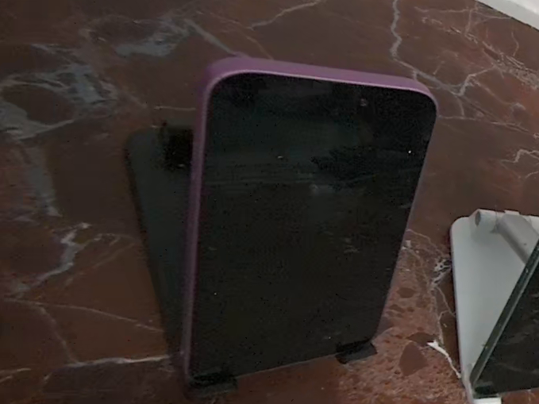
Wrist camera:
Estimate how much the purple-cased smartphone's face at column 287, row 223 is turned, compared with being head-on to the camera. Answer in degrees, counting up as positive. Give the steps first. Normal (right, down, forward): (0.21, 0.63, -0.75)
Result: -42
